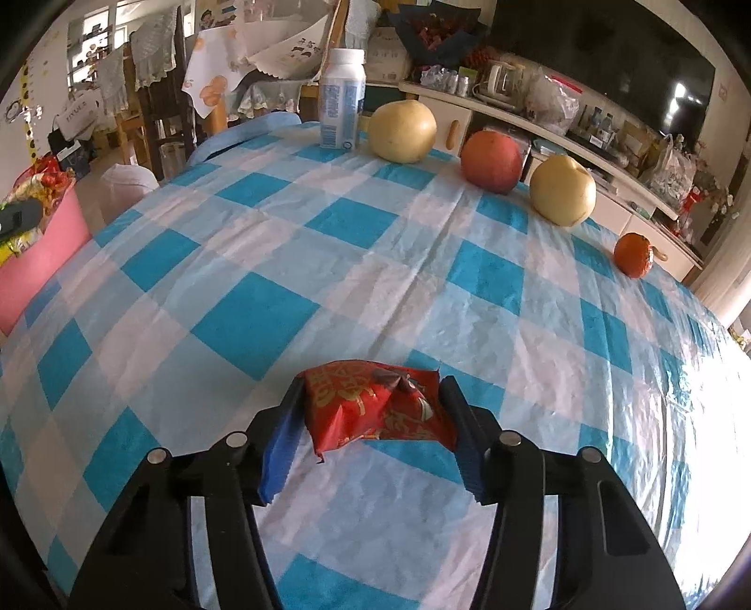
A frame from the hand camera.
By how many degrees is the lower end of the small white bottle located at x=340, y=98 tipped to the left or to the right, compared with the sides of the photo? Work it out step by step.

Ends: lower x=336, y=149; upper x=345, y=48
Result: 5° left

